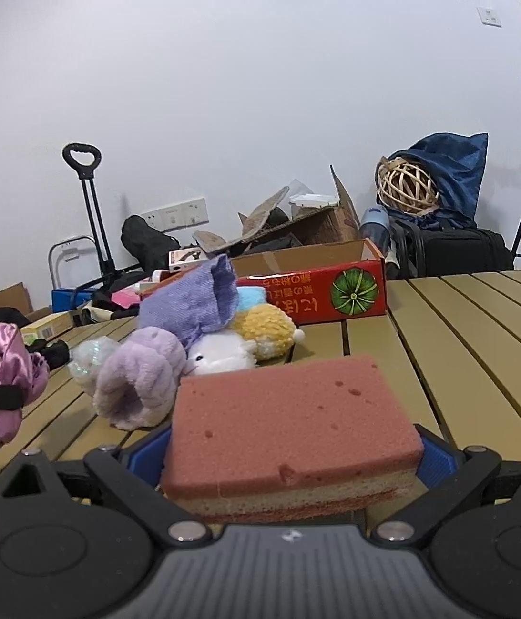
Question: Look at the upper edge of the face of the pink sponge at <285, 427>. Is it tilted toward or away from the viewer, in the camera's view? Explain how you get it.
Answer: Normal (right, down, forward): [-0.09, -0.89, -0.44]
Result: away from the viewer

